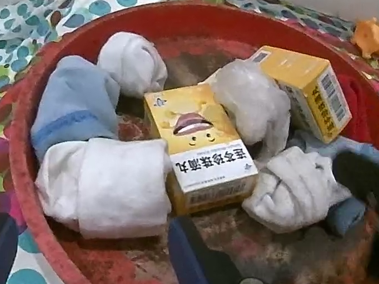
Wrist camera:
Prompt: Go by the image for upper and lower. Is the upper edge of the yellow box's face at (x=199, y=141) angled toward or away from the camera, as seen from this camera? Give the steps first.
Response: Normal (right, down, forward): x=0.10, y=-0.65, z=-0.75
Result: away

